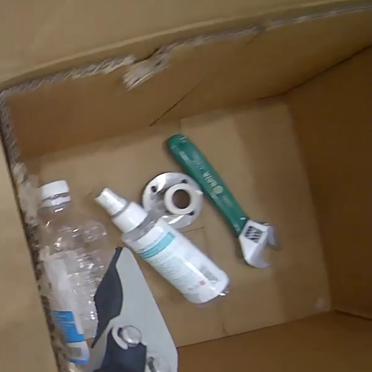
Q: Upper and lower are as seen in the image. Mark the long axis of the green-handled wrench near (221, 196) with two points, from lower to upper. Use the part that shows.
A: (273, 264) and (171, 136)
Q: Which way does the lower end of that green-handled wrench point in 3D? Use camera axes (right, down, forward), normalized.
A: x=0.58, y=0.79, z=0.20
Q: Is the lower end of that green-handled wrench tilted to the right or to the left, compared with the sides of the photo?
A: Right
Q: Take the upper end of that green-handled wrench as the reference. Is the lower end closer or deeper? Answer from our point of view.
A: Deeper
